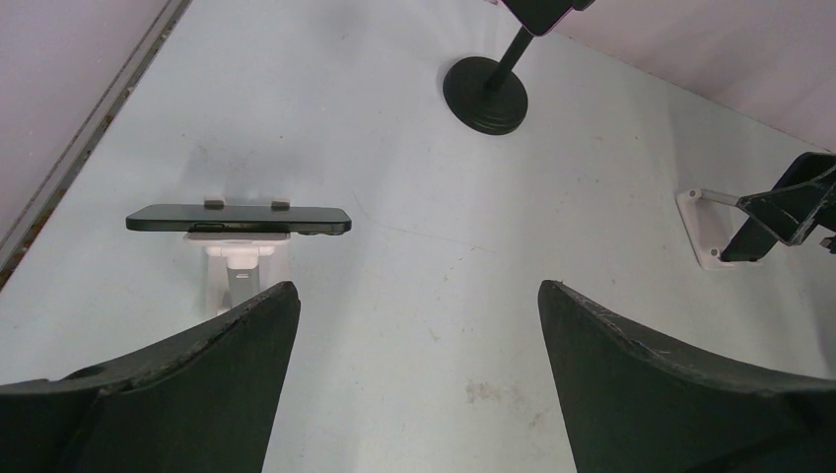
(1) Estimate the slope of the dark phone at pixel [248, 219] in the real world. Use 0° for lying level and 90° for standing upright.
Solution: 2°
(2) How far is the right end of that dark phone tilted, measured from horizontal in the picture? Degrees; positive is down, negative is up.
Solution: 1
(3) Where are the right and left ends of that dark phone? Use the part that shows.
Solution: [351, 221] and [126, 217]
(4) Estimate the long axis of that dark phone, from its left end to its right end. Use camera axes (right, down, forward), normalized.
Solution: (0.96, 0.01, 0.27)
